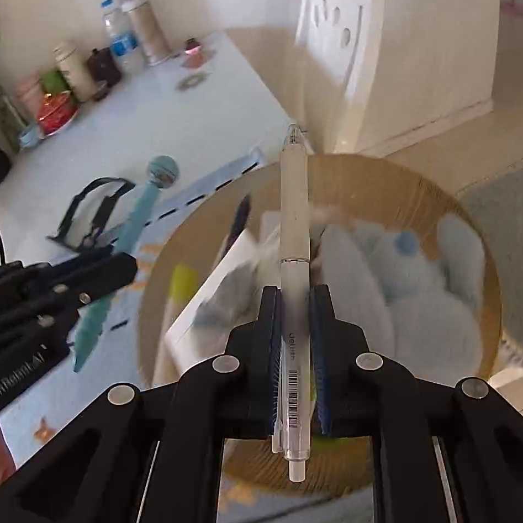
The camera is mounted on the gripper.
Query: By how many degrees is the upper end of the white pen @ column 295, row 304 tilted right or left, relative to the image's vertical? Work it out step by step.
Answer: Ends: upper column 295, row 125; lower column 295, row 481
Result: 0°
